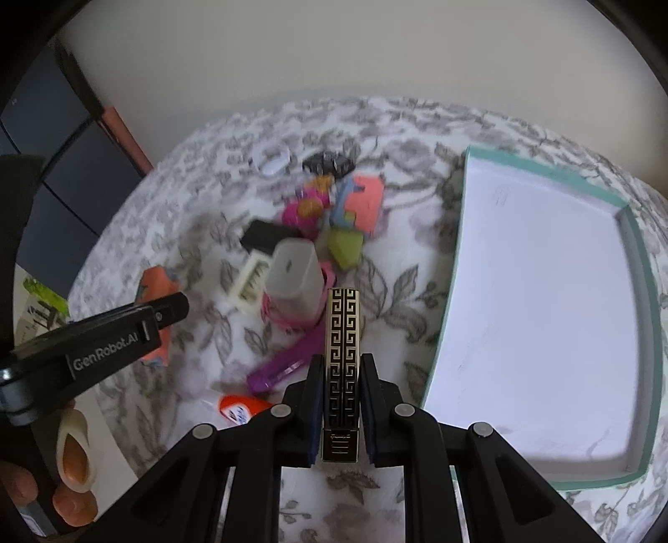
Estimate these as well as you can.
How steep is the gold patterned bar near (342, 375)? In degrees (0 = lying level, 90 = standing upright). 7°
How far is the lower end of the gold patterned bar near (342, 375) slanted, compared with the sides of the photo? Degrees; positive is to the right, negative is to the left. -1
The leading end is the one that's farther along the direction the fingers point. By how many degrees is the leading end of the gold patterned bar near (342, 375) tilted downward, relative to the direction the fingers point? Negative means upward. -56
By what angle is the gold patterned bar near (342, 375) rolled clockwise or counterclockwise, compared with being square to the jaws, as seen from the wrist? clockwise by 1°
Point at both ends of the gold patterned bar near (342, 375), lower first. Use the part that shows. (340, 462) and (344, 288)
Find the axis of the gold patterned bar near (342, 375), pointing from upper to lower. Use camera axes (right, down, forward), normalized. (-0.03, 0.91, -0.41)
